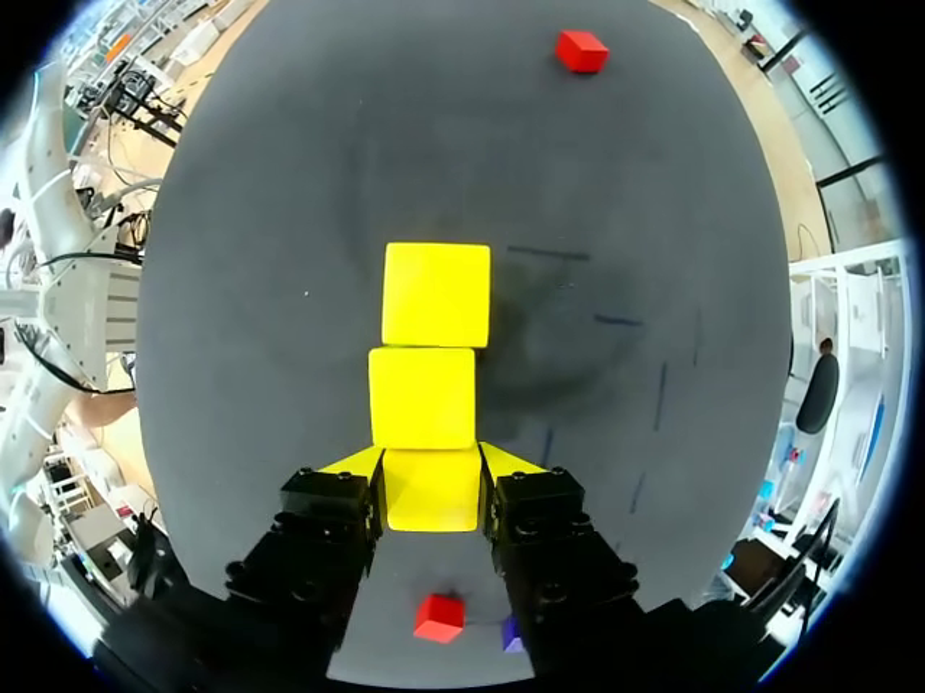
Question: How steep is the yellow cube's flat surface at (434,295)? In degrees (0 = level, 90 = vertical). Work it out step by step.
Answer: Normal (right, down, forward): (0.04, 0.07, -1.00)
Up: (0.02, 0.06, -1.00)
Result: 2 degrees

